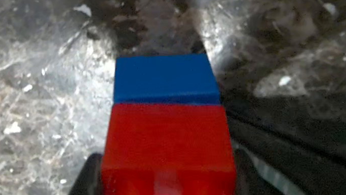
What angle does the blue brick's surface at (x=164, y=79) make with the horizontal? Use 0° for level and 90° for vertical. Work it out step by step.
Normal (right, down, forward): (-0.01, -0.68, -0.74)
Up: (0.07, 0.65, -0.76)
Result: 83 deg

